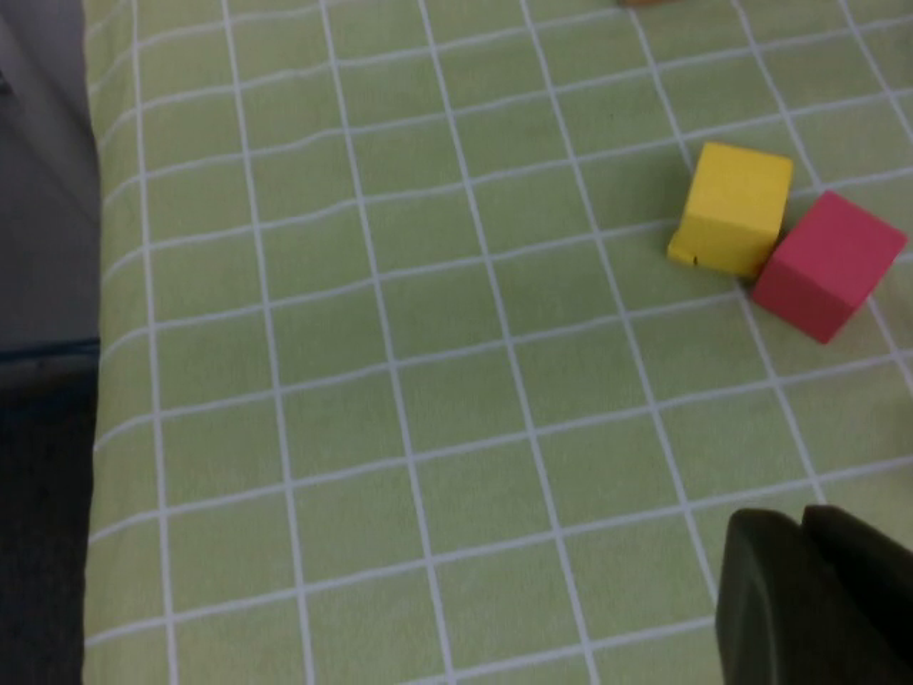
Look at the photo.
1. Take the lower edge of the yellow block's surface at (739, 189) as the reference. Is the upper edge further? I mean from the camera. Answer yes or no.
Yes.
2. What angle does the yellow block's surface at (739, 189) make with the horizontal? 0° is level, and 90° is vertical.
2 deg.
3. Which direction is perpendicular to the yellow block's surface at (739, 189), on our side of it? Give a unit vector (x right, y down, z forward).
(-0.10, -0.41, -0.91)
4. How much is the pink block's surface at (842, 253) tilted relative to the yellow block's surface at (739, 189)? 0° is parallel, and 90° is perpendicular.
1 deg.
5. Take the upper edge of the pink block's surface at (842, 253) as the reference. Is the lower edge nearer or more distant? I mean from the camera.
Nearer.
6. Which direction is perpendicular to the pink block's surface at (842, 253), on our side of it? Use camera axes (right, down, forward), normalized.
(-0.10, -0.39, -0.91)
